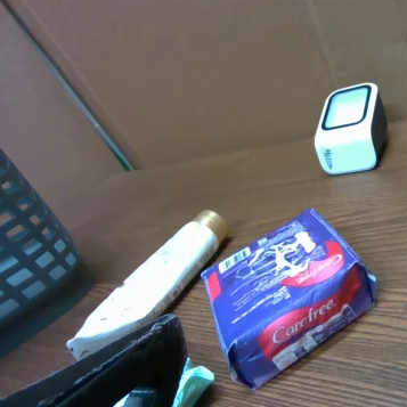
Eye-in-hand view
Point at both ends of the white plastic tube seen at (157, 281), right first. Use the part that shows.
(222, 218) and (76, 358)

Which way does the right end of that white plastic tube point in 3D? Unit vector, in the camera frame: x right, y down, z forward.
x=0.62, y=-0.58, z=0.53

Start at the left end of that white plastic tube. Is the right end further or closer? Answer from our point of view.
Further

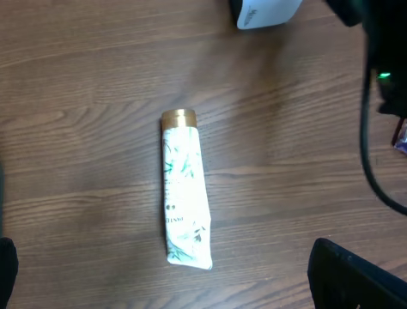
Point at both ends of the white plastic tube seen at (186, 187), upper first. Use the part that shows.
(180, 109) and (192, 270)

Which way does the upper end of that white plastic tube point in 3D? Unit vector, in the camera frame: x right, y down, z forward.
x=-0.08, y=-0.99, z=0.14

